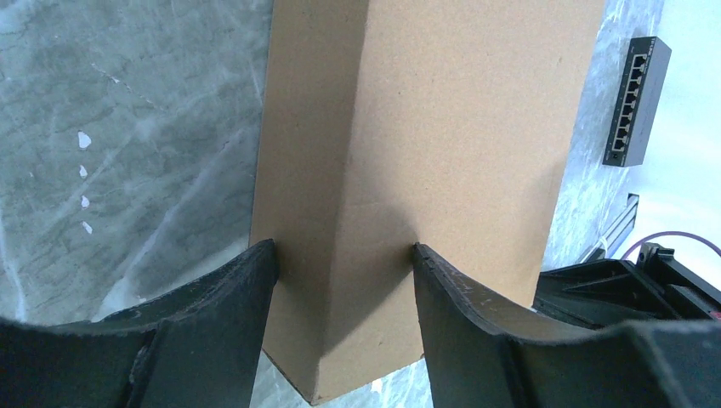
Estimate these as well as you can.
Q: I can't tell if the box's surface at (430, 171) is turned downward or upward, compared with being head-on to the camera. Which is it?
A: Downward.
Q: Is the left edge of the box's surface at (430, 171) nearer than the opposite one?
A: Yes.
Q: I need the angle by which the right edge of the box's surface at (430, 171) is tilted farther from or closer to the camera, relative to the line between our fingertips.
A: 39 degrees farther from the camera.
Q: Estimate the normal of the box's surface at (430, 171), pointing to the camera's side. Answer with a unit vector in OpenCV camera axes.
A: x=0.63, y=0.24, z=-0.74
